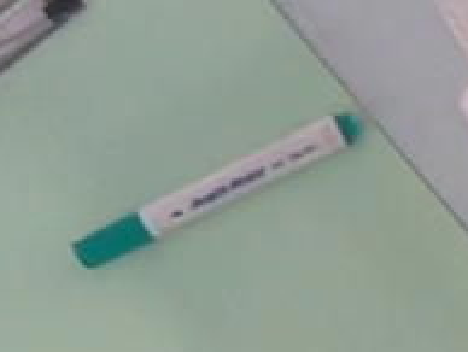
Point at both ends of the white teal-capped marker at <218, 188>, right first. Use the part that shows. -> <356, 122> and <78, 257>
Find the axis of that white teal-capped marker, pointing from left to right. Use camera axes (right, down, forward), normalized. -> (0.89, -0.45, -0.12)
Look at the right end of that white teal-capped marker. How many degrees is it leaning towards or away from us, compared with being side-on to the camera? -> 8° towards.
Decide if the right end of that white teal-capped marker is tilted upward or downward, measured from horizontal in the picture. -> Up.
